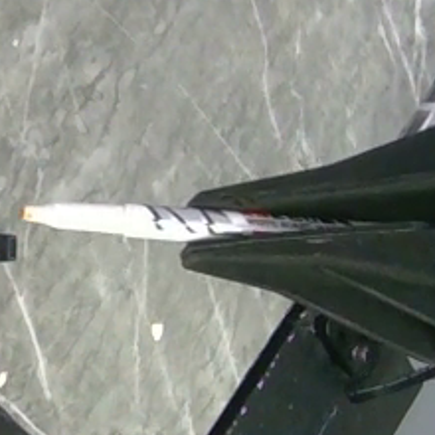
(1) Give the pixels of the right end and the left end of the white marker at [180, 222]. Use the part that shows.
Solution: [354, 228] and [22, 217]
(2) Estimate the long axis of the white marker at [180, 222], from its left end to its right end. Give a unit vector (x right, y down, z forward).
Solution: (0.99, 0.03, 0.10)
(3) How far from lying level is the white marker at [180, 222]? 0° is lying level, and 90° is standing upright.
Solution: 42°
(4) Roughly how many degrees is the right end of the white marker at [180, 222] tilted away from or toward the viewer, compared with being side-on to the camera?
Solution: 4° away from the viewer
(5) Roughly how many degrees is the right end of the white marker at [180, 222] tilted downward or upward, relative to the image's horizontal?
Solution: 2° downward
